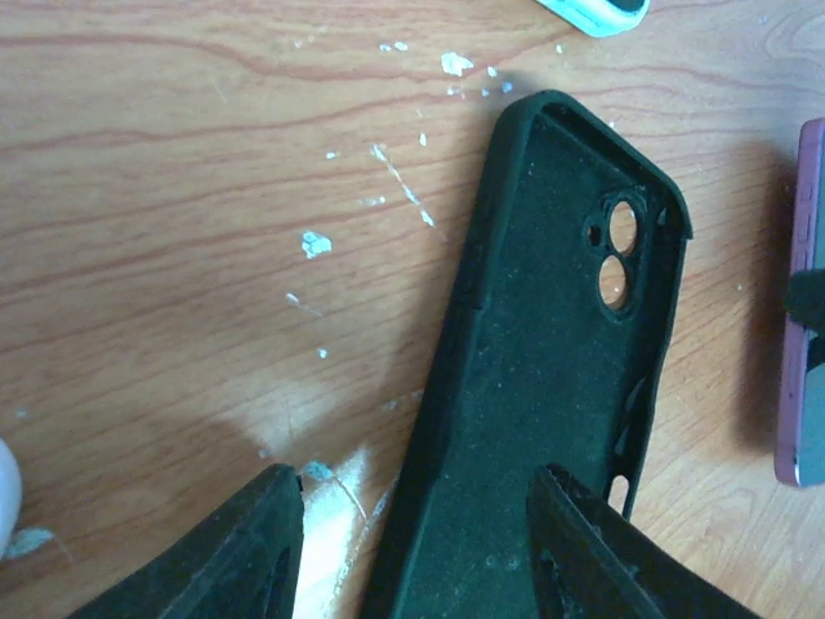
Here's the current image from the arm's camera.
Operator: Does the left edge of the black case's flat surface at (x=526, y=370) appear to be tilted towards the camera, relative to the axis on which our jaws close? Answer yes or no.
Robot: yes
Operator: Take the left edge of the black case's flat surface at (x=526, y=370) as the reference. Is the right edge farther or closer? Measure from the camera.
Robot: farther
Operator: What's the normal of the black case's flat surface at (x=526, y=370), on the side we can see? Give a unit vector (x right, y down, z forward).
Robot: (0.55, 0.04, -0.84)
